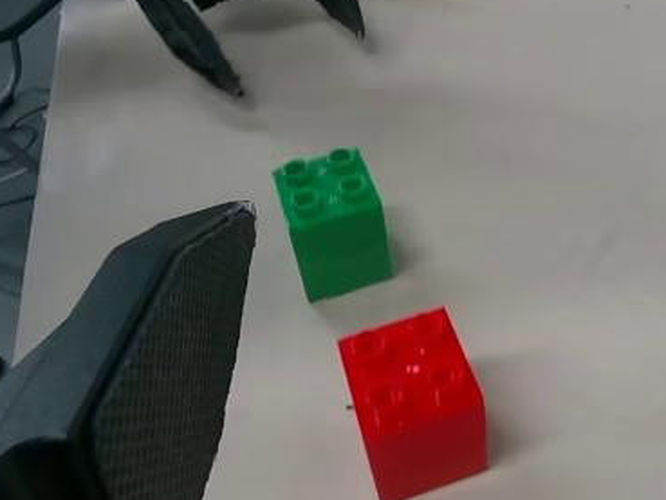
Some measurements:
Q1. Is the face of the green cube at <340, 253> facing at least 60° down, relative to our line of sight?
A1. No.

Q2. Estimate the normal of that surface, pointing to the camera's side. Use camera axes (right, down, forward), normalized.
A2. (0.24, 0.70, -0.67)

